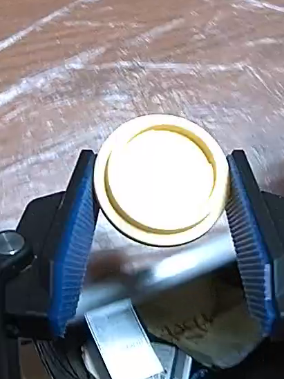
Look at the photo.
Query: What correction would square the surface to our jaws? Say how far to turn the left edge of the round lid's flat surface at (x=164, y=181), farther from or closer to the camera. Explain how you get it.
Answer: Normal (right, down, forward): [0.12, -0.31, -0.94]
Line between the fingertips: [1.00, 0.01, -0.03]
Result: Turn it 8 degrees farther from the camera
